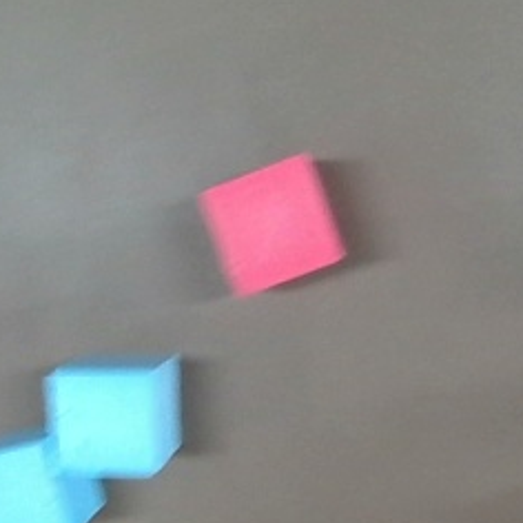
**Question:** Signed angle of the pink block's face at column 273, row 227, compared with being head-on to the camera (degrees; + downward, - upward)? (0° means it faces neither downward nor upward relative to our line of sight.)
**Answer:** 1

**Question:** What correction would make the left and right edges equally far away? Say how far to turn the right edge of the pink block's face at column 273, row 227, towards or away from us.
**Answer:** Turn it away from us by 5 degrees

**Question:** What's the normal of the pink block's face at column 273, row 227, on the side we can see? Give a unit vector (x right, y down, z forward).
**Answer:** [-0.11, 0.07, -0.99]

